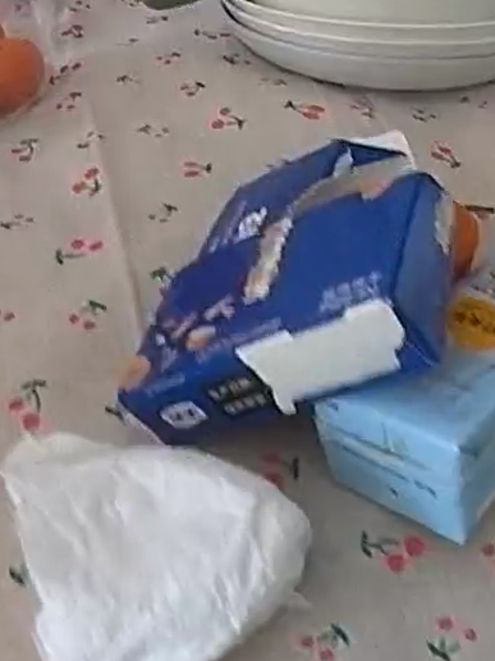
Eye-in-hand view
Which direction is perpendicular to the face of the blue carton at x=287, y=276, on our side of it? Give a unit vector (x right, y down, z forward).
[-0.59, -0.67, -0.45]
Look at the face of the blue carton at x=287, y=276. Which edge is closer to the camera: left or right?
right
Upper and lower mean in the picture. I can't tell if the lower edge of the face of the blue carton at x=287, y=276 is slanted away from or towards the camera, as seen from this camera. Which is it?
towards
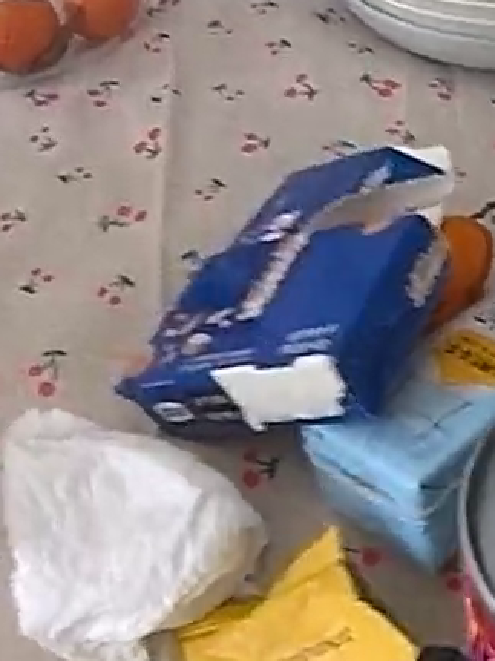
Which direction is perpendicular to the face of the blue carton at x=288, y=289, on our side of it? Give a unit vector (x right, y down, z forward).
[-0.56, -0.71, -0.43]
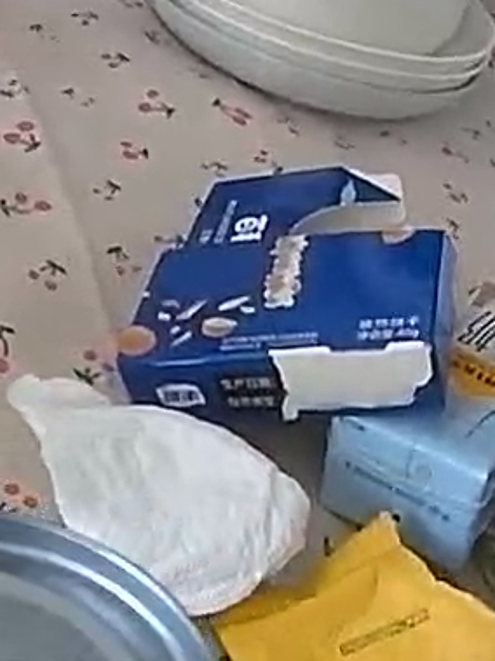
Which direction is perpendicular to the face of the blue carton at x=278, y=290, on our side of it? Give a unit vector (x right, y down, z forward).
[-0.24, -0.80, -0.55]
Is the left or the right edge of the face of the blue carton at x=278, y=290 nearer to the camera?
right
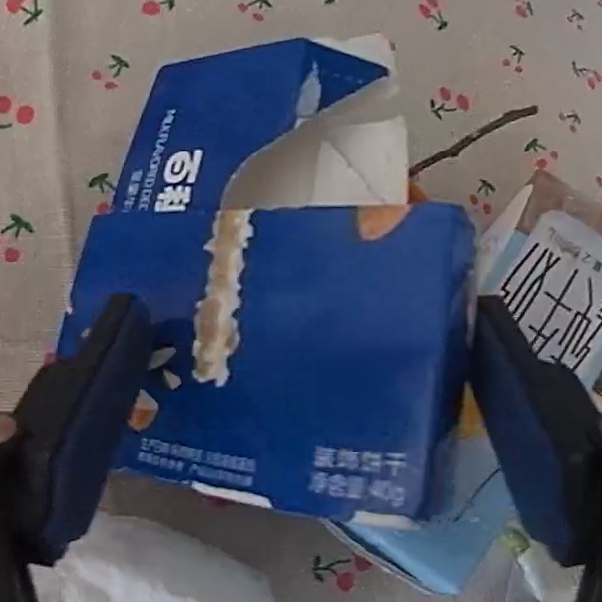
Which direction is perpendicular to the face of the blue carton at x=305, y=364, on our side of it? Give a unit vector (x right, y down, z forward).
[-0.42, -0.20, -0.89]
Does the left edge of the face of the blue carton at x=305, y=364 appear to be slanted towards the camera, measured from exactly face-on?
no
